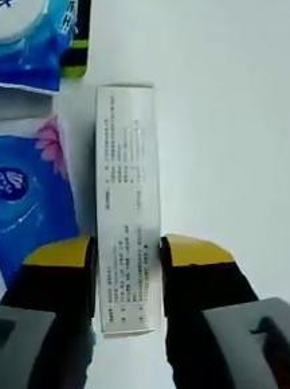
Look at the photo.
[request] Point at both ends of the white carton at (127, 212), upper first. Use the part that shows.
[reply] (124, 86) and (131, 335)
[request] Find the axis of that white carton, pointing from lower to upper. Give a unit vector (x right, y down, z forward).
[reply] [-0.03, -1.00, -0.04]
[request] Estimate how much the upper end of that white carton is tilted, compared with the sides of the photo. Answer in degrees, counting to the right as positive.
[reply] -2
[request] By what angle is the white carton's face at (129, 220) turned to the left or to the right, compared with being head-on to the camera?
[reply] 8 degrees right
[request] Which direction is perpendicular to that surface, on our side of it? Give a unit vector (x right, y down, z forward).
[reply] [0.20, 0.03, -0.98]
